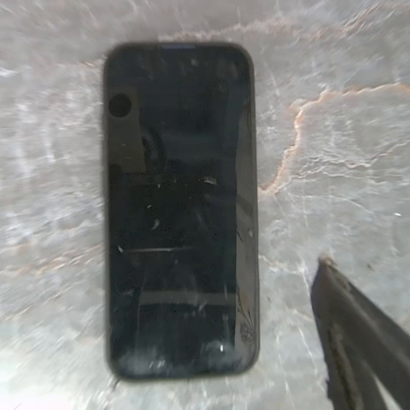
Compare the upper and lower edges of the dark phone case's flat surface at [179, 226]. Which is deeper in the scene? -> lower
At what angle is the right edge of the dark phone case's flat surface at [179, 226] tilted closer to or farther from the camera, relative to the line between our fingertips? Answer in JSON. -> {"direction": "none", "degrees": 0}
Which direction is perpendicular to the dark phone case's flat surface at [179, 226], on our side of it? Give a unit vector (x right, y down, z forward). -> x=0.19, y=0.23, z=-0.95
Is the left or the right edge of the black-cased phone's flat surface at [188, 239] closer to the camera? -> left
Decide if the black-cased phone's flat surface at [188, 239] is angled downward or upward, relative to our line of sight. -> down
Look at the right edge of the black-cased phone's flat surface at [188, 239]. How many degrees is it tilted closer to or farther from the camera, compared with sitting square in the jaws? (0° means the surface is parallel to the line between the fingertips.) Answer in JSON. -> {"direction": "none", "degrees": 0}
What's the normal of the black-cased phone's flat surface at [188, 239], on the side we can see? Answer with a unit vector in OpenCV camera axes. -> x=0.18, y=0.24, z=-0.95
